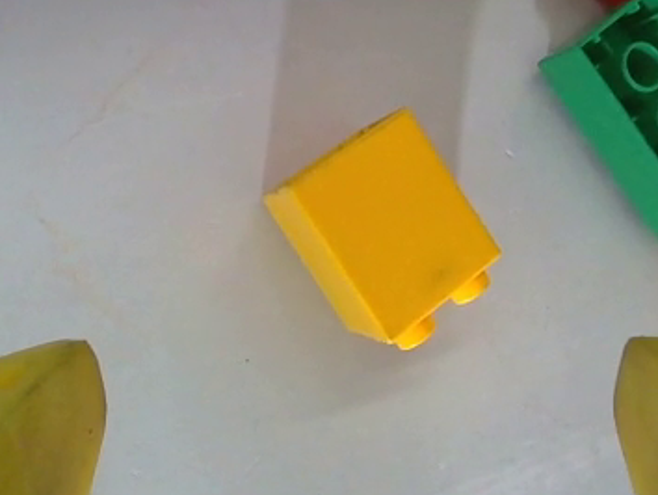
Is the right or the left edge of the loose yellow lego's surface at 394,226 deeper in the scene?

Right

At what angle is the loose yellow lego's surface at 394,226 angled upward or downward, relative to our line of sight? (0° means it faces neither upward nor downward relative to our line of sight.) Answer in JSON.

{"direction": "up", "degrees": 2}

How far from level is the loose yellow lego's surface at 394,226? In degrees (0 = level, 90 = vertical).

1 degree

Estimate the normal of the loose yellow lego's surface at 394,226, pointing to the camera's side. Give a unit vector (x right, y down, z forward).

(0.24, -0.01, -0.97)

